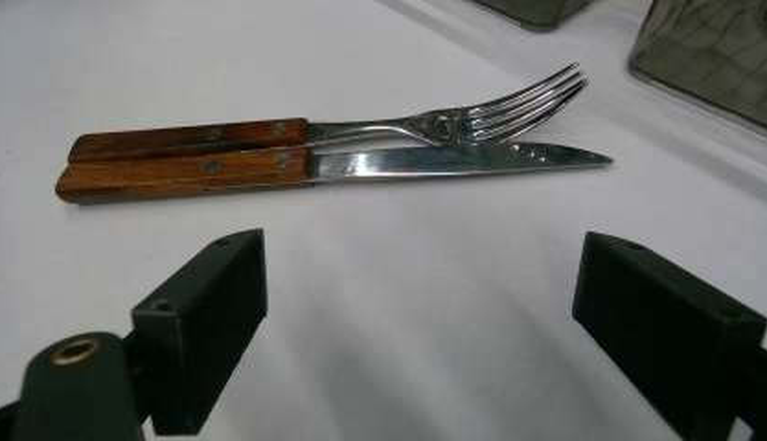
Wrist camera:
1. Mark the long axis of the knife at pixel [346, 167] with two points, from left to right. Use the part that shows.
[54, 184] and [611, 153]
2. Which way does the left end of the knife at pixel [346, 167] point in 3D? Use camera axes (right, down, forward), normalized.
x=-1.00, y=0.05, z=0.01
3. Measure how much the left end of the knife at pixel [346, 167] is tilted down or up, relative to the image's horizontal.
3° down
